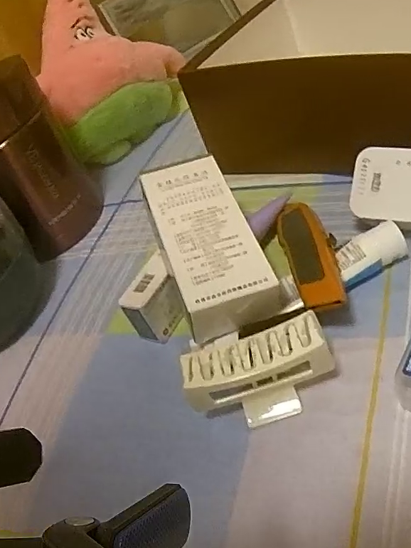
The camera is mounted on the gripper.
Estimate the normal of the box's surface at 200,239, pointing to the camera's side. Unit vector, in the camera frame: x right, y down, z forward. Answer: [-0.09, -0.64, -0.77]
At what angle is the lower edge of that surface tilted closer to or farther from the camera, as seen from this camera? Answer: closer to the camera by 44°
